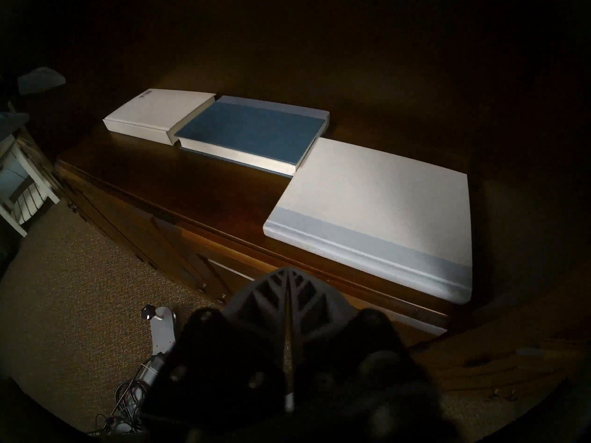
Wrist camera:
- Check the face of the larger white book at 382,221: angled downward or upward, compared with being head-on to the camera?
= upward
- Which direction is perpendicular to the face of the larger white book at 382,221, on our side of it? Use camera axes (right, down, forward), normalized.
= x=-0.04, y=-0.57, z=-0.82
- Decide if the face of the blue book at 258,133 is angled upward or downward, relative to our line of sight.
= upward
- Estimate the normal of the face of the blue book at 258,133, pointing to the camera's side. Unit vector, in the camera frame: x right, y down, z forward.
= x=-0.04, y=-0.56, z=-0.83
